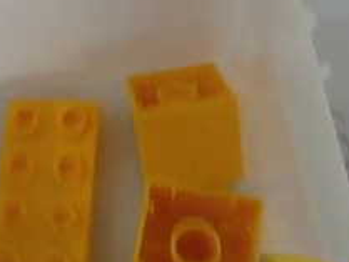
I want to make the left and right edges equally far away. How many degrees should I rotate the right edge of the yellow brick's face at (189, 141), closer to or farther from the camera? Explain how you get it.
Normal (right, down, forward): x=0.02, y=-0.33, z=-0.95
Result: Turn it 2 degrees closer to the camera.
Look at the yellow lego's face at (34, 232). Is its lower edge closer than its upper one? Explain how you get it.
Normal (right, down, forward): x=0.04, y=-0.37, z=-0.93
Result: Yes.
